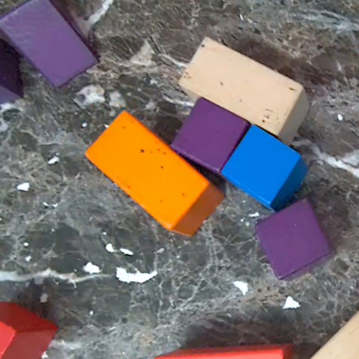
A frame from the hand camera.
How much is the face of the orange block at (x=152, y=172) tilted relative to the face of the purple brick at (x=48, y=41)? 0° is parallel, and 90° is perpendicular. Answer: 39 degrees
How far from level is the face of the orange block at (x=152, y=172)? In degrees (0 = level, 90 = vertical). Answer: 1 degree
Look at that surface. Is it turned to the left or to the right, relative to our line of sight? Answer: to the left
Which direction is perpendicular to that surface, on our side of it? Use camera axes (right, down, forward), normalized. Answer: x=-0.36, y=-0.20, z=-0.91
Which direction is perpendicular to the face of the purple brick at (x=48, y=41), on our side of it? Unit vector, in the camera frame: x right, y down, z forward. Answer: x=0.04, y=0.32, z=-0.95
